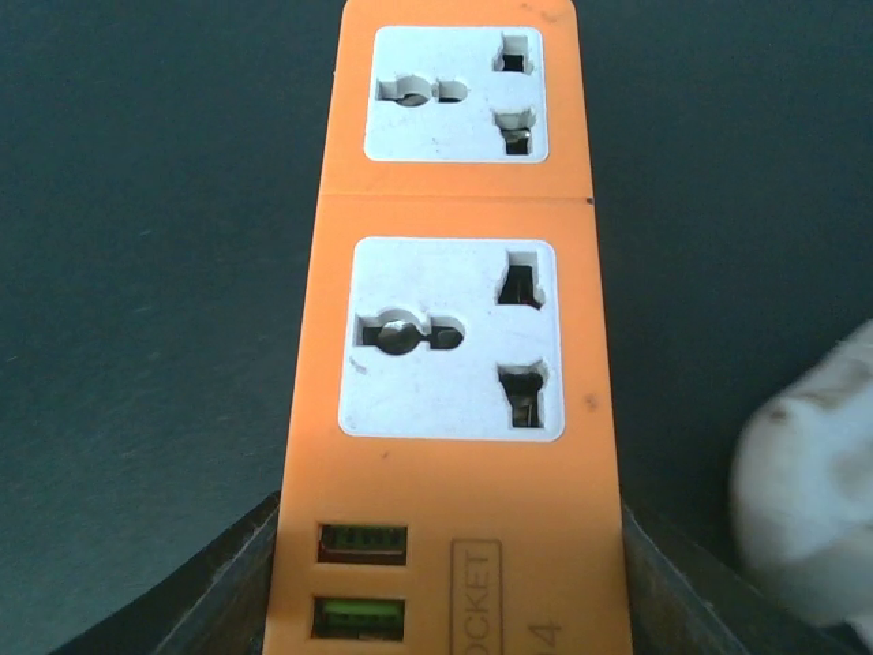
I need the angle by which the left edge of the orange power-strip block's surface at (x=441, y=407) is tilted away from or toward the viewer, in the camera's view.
1 deg away
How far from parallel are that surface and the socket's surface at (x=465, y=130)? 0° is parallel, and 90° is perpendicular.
1 deg
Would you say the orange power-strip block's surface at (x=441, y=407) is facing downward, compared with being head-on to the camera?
No
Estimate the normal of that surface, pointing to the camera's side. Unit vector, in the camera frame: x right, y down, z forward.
(-0.03, -0.33, -0.94)
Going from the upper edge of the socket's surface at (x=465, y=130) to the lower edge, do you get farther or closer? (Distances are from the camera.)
Closer
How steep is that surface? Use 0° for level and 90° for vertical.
9 deg
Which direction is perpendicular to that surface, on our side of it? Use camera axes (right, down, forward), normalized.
(-0.01, -0.34, -0.94)
